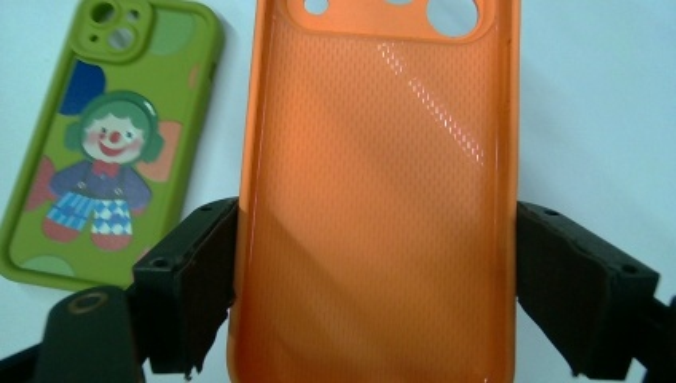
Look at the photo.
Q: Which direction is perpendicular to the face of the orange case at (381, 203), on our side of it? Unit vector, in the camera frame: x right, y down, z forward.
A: [-0.01, -0.09, -1.00]
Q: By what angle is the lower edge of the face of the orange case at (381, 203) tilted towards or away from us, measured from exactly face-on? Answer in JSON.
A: {"direction": "towards", "degrees": 3}
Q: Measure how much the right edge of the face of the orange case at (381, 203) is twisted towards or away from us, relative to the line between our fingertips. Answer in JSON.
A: {"direction": "towards", "degrees": 1}
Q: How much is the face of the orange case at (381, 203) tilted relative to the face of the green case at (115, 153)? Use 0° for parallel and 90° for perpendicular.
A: 5°
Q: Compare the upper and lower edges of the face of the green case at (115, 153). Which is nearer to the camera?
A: lower
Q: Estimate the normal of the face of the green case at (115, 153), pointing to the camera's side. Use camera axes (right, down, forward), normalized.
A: [-0.02, -0.18, -0.98]
